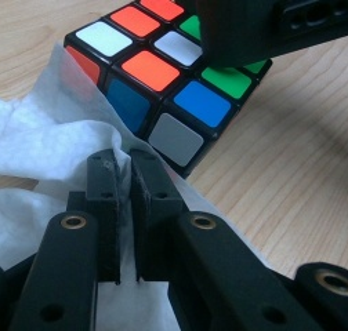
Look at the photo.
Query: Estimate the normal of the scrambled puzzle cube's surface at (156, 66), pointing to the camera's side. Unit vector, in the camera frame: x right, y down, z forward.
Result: [0.30, -0.49, -0.82]
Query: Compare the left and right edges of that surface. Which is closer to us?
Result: Left.
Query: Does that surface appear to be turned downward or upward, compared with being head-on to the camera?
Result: Up.
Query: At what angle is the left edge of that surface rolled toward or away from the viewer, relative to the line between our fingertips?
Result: Toward by 4 deg.
